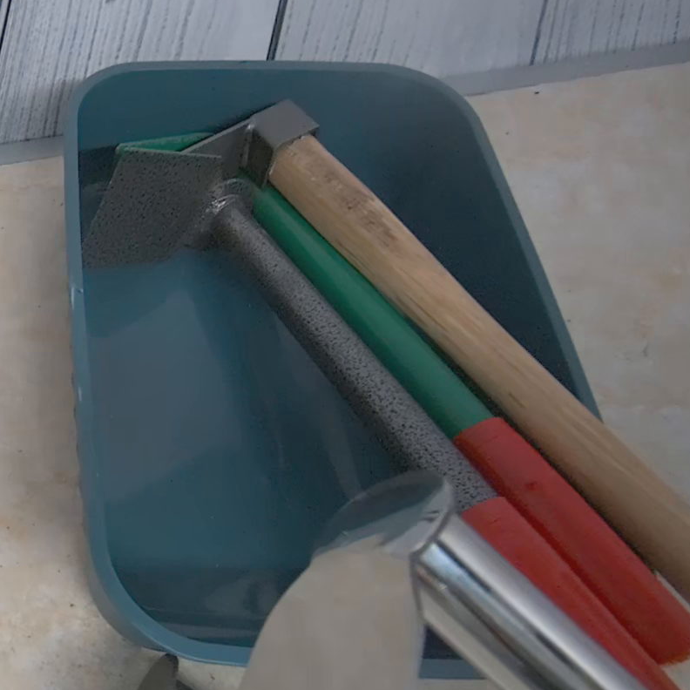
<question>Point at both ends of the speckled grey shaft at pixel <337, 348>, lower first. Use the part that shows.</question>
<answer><470, 508> and <219, 208></answer>
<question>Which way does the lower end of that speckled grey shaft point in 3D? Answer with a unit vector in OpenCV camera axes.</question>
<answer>(0.57, 0.74, -0.36)</answer>
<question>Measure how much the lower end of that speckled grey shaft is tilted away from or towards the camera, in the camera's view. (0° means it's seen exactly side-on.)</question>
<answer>Towards the camera by 22 degrees</answer>
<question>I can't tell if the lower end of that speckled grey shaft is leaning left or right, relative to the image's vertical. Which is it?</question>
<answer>Right</answer>
